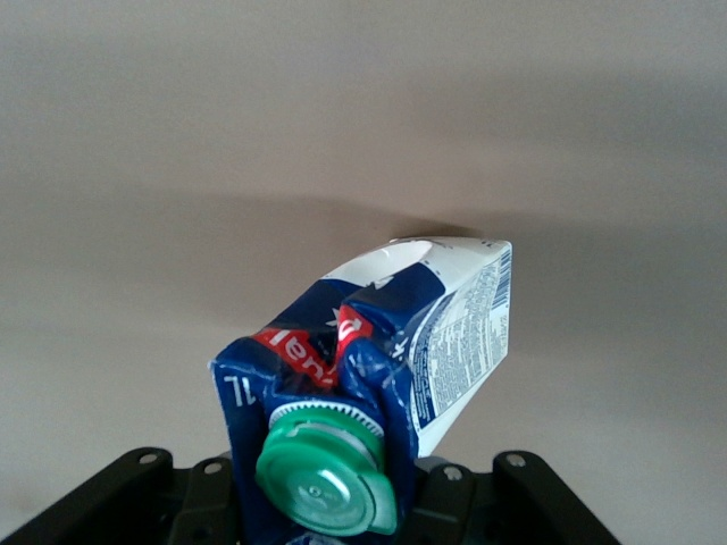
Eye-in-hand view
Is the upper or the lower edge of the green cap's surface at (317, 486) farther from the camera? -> the lower edge
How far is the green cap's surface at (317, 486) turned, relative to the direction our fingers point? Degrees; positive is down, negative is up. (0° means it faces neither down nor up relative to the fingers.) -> 18
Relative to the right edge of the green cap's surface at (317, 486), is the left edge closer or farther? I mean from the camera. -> farther
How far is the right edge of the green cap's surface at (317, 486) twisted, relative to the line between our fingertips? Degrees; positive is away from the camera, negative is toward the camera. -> -17
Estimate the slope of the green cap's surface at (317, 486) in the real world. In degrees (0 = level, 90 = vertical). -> 12 degrees
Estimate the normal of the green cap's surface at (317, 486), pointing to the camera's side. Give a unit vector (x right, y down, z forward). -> (-0.28, 0.39, -0.87)
